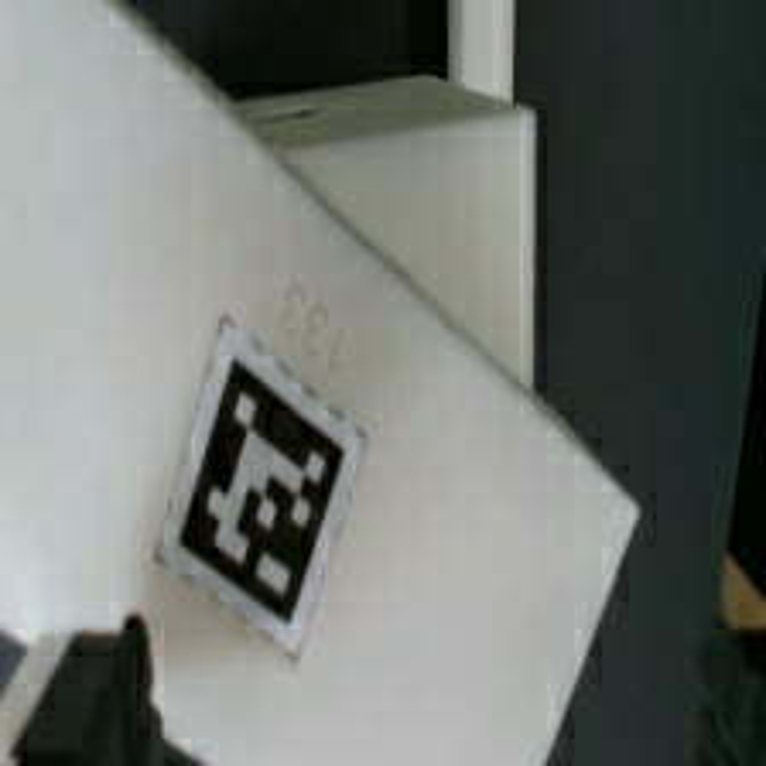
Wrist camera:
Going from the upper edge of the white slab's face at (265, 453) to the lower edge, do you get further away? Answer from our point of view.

yep

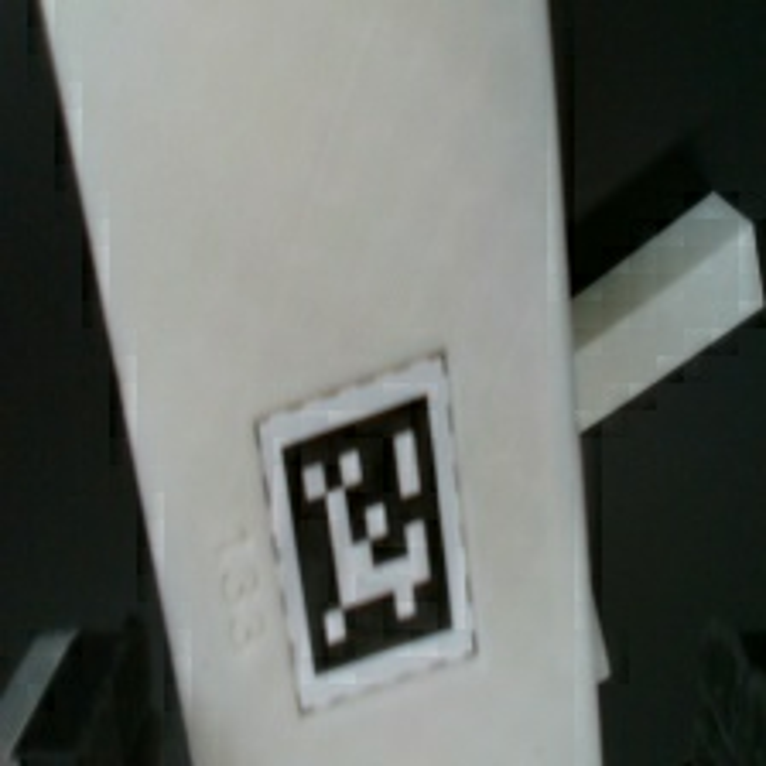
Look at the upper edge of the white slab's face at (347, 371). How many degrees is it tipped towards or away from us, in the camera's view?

towards us by 14 deg

